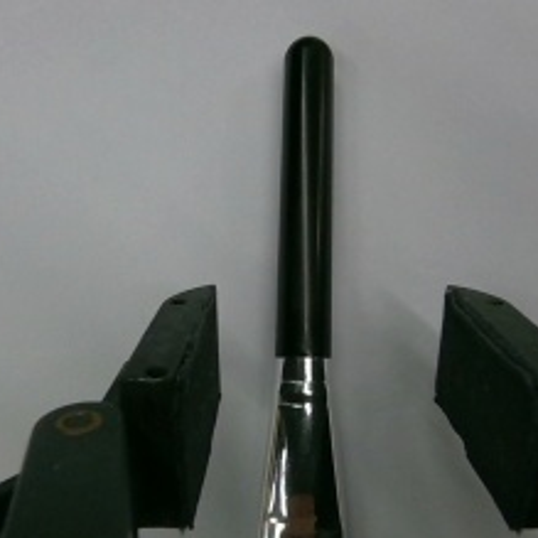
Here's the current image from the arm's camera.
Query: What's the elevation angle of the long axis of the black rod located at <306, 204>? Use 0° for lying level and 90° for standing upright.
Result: 1 degree
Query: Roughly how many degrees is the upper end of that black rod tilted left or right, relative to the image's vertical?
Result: Right by 1 degree
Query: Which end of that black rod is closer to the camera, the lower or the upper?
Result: The lower end
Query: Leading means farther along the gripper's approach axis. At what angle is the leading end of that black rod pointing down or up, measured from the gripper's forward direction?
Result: Up by 61 degrees
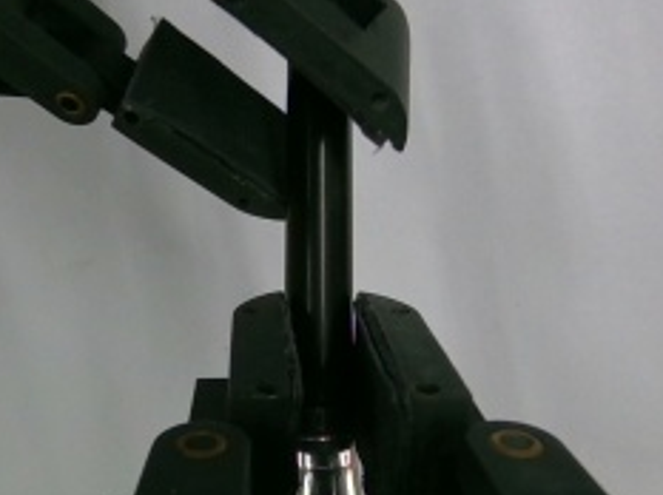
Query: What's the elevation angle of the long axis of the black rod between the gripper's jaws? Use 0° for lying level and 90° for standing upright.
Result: 6 degrees
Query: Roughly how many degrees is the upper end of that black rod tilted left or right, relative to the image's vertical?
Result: Left by 2 degrees
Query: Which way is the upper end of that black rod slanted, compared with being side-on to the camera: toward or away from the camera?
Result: Away from the camera
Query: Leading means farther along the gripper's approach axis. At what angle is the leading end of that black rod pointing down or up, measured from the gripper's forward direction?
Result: Up by 68 degrees
